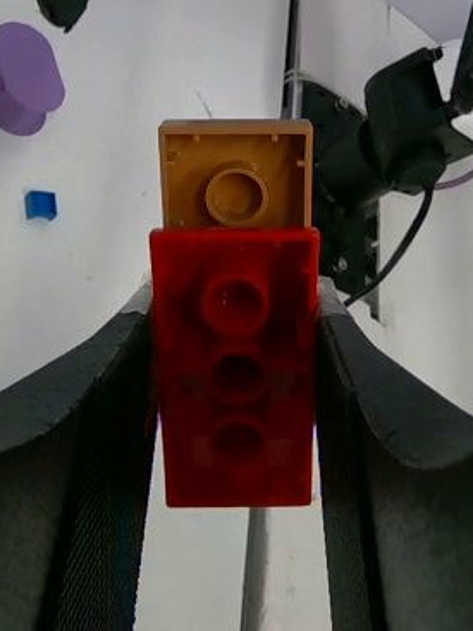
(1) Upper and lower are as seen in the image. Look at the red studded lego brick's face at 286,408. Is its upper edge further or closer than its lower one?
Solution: Closer
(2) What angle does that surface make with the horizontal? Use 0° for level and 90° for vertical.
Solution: 56°
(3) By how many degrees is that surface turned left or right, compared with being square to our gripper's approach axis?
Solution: Right by 2°
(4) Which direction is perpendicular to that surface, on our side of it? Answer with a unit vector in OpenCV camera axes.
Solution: [-0.02, 0.44, -0.90]
